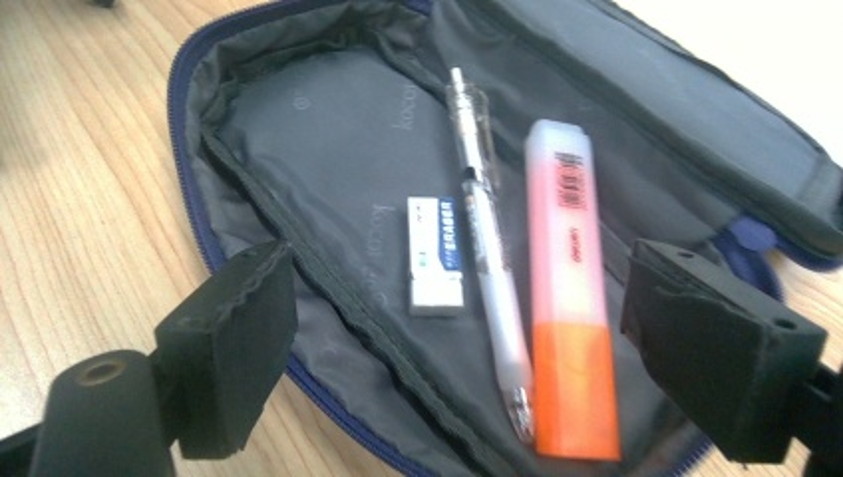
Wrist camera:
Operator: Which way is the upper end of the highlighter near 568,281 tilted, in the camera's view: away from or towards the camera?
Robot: away
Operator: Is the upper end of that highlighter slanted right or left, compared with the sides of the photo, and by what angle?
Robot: 5 deg left
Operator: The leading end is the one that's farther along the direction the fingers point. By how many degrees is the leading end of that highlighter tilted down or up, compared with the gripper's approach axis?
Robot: 48 deg up
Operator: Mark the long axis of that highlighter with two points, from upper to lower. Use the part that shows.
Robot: 554,118 and 581,459
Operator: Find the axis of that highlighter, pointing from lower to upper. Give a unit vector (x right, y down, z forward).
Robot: [0.06, -0.91, 0.41]
